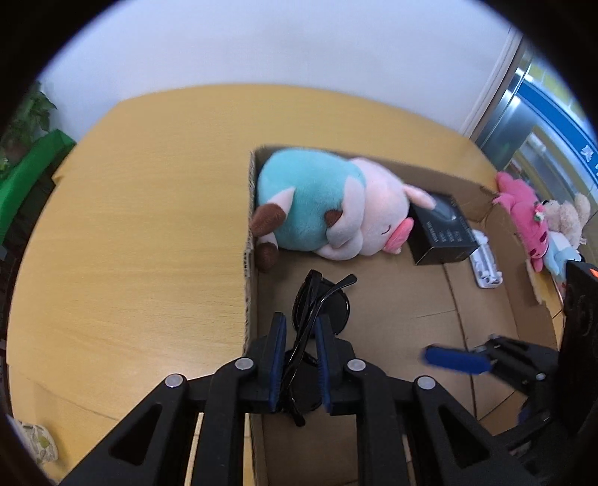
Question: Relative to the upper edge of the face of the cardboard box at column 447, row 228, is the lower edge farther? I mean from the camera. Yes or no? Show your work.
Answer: Normal (right, down, forward): x=0.09, y=-0.54, z=-0.84
Result: no

